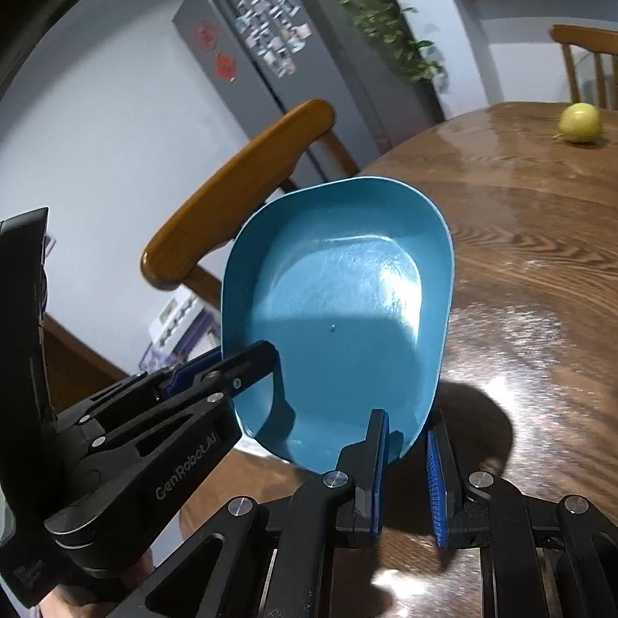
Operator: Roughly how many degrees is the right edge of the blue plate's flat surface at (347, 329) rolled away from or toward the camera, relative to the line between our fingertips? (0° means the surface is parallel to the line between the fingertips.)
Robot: Toward by 19 deg.
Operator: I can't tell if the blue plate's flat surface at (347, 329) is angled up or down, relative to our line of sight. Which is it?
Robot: Up.
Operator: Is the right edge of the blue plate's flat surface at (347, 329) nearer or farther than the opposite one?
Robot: Nearer.
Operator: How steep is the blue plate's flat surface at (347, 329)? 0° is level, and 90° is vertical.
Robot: 24 deg.
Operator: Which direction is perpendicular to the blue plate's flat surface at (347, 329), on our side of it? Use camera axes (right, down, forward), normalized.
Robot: x=-0.59, y=-0.21, z=-0.78
